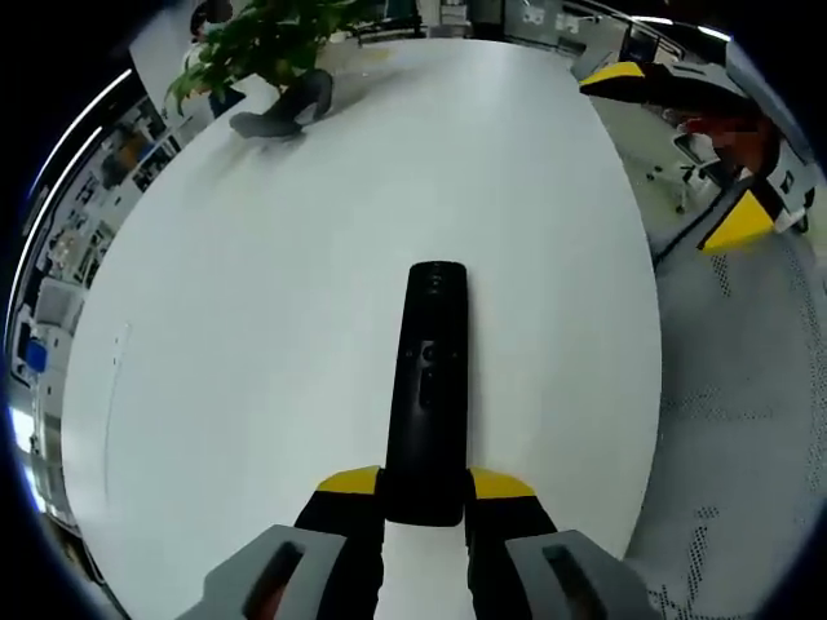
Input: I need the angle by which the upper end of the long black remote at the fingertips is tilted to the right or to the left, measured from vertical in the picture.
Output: right by 3°
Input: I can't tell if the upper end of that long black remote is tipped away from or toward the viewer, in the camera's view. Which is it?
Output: away
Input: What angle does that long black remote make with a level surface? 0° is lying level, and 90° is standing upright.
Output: 6°
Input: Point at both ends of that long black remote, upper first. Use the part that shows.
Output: column 437, row 262 and column 423, row 525
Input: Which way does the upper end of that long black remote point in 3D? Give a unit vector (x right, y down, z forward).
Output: [0.08, -0.86, 0.51]
